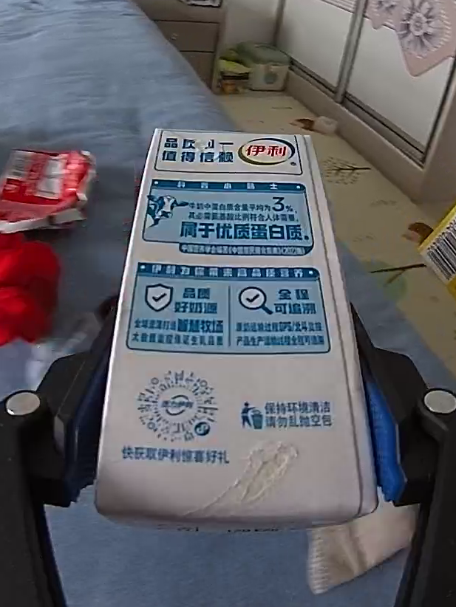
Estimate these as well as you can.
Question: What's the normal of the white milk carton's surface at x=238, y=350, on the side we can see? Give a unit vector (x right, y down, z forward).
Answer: [0.05, -0.54, -0.84]

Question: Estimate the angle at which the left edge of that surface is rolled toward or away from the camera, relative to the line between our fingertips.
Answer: Toward by 3 degrees.

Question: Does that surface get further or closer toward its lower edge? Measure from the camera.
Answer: Closer.

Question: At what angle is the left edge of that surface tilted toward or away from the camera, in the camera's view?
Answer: Toward by 5 degrees.

